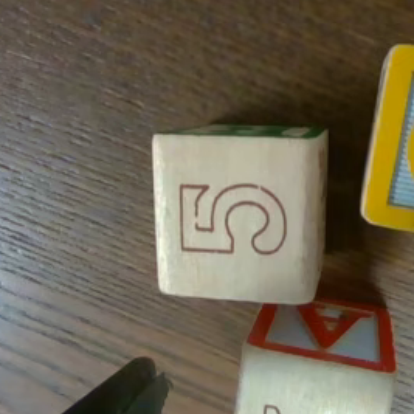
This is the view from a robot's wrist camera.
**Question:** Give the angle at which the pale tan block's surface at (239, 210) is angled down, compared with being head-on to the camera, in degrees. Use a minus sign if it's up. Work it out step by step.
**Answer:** Normal (right, down, forward): x=-0.28, y=0.18, z=-0.94
Result: 11

